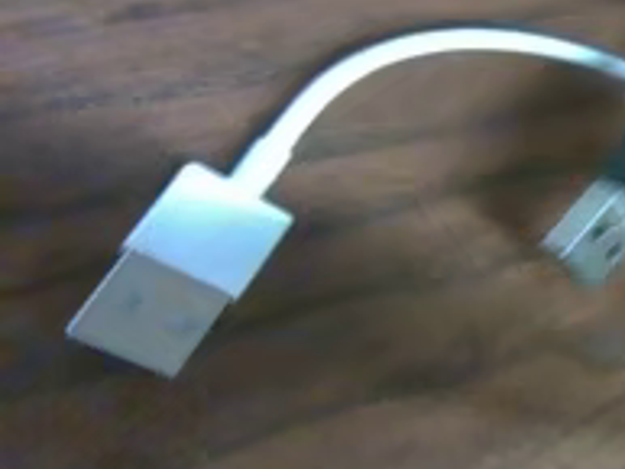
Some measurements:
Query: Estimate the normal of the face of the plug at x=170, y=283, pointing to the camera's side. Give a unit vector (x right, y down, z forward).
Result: x=0.08, y=-0.20, z=-0.98
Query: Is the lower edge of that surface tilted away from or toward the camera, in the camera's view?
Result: toward
